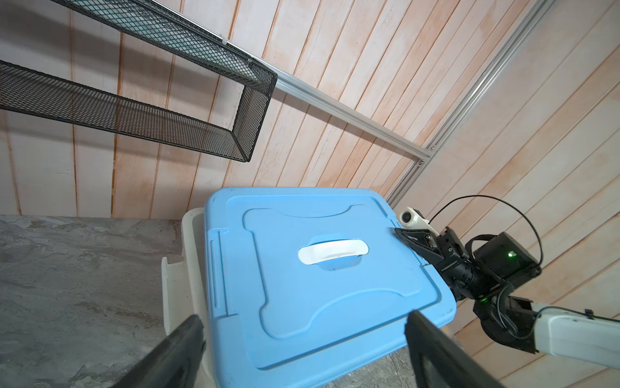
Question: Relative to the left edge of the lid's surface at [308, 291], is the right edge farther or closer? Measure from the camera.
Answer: farther

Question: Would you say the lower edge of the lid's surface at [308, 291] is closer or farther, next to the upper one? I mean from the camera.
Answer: closer

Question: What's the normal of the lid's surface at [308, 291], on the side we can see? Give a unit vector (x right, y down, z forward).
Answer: x=0.33, y=-0.72, z=-0.61

